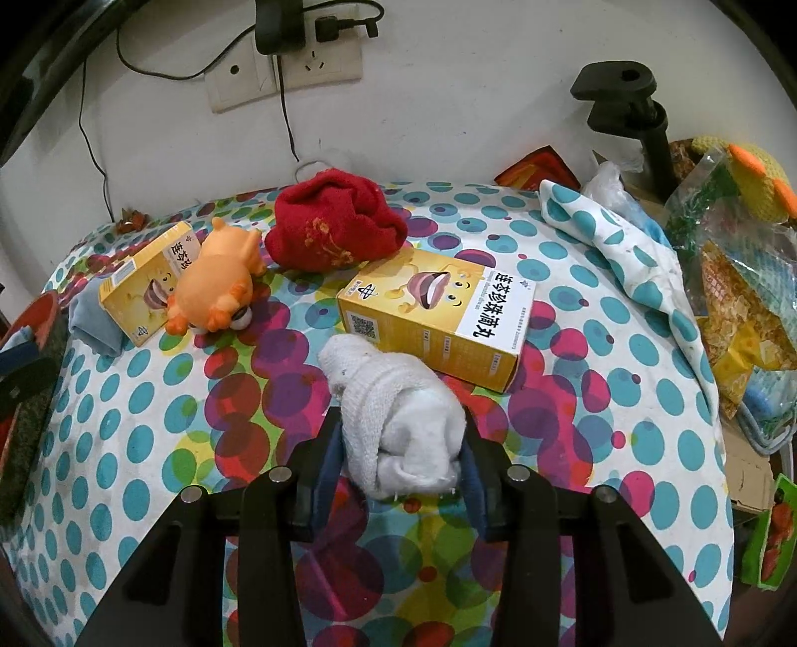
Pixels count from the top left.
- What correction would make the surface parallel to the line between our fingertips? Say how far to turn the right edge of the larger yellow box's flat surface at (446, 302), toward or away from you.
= Turn it 4 degrees away from me.
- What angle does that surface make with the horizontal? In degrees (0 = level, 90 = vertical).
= 1 degree.
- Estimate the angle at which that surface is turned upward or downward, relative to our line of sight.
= 45 degrees upward.
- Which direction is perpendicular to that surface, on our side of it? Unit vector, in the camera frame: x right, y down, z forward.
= x=-0.07, y=-0.66, z=-0.75
